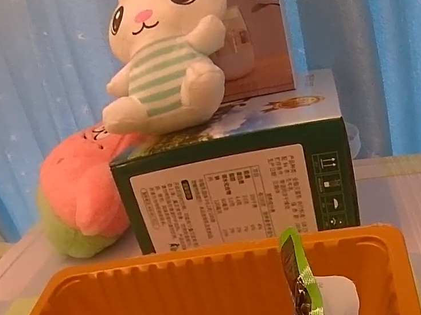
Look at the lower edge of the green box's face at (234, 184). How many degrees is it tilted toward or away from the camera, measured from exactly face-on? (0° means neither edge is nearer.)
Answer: Away from the camera by 21 deg
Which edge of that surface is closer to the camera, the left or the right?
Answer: The right edge
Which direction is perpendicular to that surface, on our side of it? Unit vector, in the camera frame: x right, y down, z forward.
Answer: [-0.23, 0.30, -0.93]
